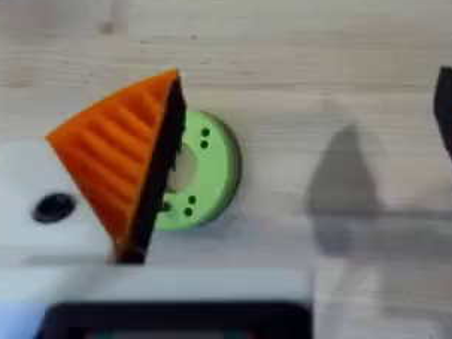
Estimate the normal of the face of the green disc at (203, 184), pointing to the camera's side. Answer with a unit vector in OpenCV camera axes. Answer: [-0.34, -0.06, -0.94]
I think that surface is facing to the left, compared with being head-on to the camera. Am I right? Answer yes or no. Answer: Yes.
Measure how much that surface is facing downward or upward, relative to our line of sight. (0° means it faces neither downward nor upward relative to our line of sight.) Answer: 2° upward.
